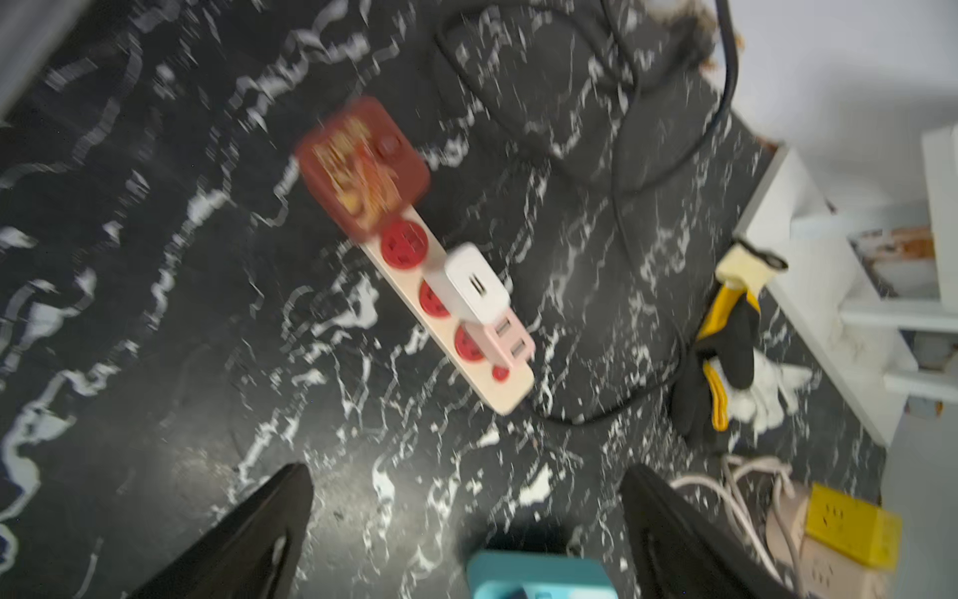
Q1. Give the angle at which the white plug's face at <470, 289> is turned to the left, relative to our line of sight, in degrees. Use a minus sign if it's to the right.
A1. -20

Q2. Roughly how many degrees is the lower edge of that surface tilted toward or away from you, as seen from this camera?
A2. 1° away

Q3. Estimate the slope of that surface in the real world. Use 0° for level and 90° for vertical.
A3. 1°

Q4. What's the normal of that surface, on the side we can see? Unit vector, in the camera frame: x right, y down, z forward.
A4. (0.36, 0.05, -0.93)

